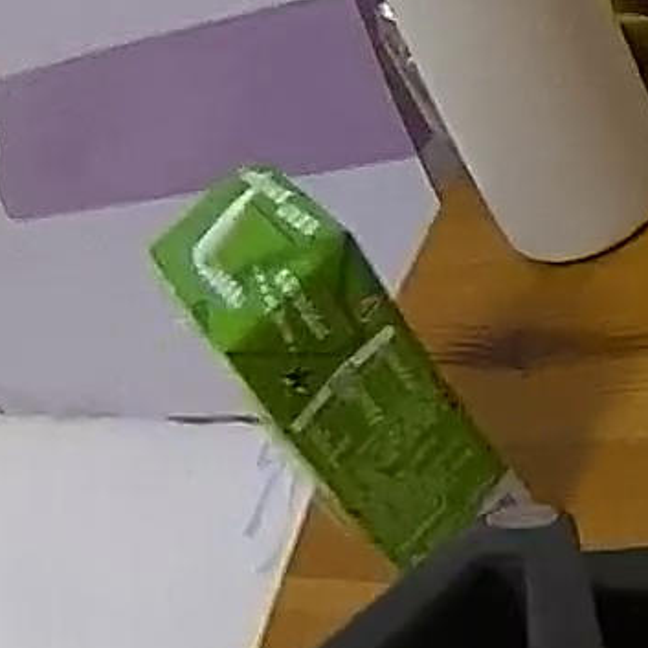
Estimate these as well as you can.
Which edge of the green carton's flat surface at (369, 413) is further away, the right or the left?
The right edge.

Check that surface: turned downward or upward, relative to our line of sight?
Down.

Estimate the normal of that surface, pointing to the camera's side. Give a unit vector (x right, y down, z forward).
[0.39, 0.33, -0.86]

